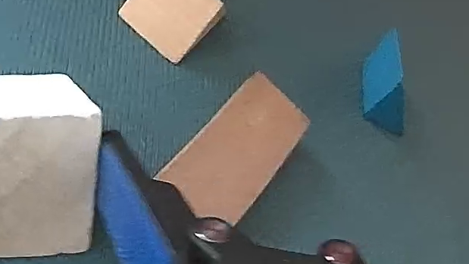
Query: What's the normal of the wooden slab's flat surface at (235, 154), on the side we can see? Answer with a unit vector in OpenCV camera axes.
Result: x=0.47, y=-0.41, z=-0.78
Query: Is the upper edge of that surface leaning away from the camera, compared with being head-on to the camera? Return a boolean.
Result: true
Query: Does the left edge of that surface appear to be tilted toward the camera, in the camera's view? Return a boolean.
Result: true
